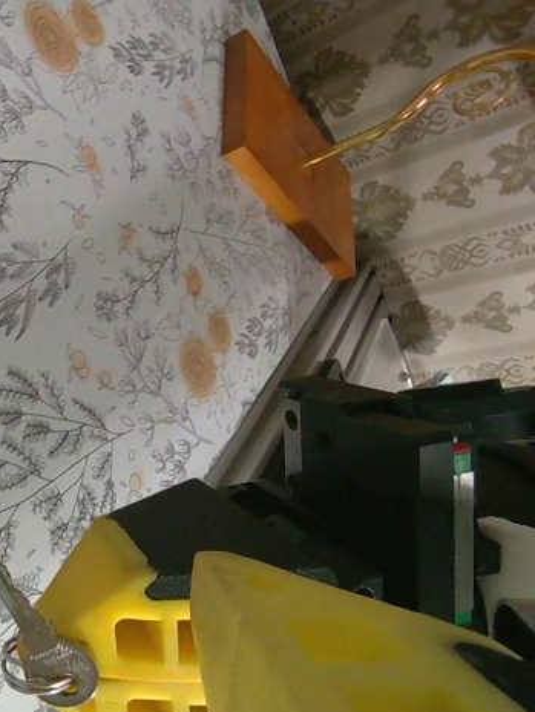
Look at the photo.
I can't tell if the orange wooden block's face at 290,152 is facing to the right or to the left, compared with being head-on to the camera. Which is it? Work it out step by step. Normal (right, down, forward): x=0.89, y=-0.17, z=-0.42
Result: To the right.
